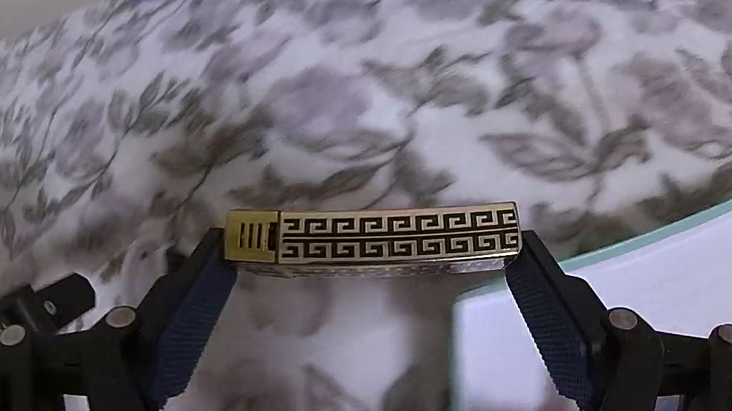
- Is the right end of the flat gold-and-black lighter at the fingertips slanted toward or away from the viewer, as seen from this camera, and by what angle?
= 0°
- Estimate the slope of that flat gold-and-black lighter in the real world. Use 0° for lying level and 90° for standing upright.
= 9°
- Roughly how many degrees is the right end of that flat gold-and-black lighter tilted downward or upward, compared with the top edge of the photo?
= 2° upward
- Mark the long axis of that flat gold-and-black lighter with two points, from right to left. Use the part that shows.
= (x=521, y=232) and (x=223, y=243)
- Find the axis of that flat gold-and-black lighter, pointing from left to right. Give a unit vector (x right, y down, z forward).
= (1.00, -0.04, -0.01)
